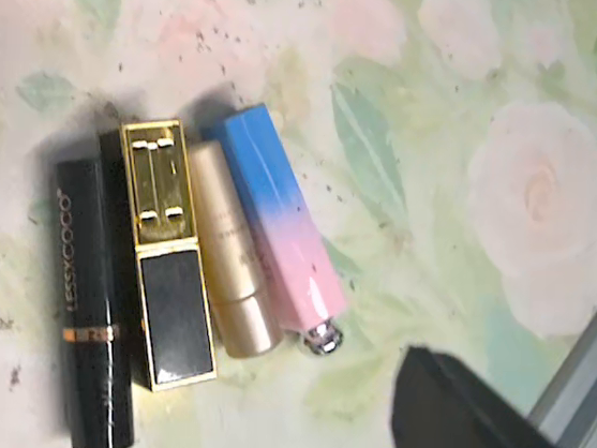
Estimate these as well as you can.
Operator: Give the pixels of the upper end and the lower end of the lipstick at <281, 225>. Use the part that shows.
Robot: <242, 111> and <325, 354>
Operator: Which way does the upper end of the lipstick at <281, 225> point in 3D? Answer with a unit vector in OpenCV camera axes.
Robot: (-0.31, -0.92, -0.23)
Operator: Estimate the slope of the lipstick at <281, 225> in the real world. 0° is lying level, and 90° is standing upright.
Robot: 1 degree
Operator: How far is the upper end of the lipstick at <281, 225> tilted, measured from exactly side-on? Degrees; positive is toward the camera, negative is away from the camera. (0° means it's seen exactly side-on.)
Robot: 14
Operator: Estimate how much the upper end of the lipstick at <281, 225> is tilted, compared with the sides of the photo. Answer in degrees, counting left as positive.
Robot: 19
